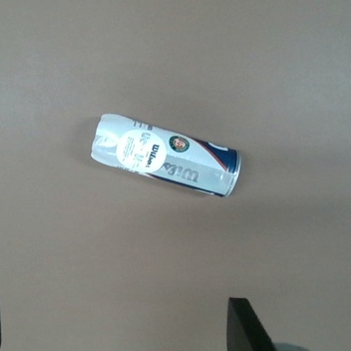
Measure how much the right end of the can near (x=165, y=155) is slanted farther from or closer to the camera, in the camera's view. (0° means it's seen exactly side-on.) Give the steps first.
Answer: Ends: right (x=237, y=179); left (x=95, y=131)
Axis, left to right (right, down, forward): x=0.93, y=0.32, z=0.16
Result: farther from the camera by 7 degrees
